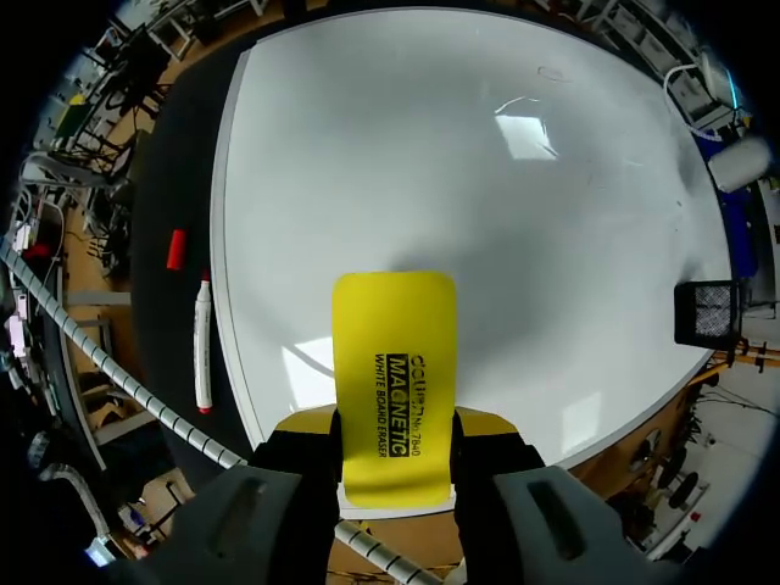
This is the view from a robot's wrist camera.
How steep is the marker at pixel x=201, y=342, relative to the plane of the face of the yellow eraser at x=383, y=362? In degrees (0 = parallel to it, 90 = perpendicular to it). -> 7 deg
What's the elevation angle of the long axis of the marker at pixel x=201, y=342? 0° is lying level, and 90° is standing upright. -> 1 deg
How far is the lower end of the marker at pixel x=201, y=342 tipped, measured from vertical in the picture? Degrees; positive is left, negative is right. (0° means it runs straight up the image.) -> 1
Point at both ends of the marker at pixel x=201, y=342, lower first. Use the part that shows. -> x=205, y=413 and x=207, y=272
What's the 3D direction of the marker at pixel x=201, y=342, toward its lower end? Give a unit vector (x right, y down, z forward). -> (-0.13, 0.99, -0.04)
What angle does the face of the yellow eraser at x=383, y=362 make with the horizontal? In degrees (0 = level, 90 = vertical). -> 7 deg
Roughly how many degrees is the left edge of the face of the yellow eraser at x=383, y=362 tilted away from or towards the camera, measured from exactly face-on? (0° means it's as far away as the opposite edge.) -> Away by 4 deg
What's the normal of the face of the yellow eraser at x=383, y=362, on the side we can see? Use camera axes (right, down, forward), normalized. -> (-0.04, -0.16, -0.99)
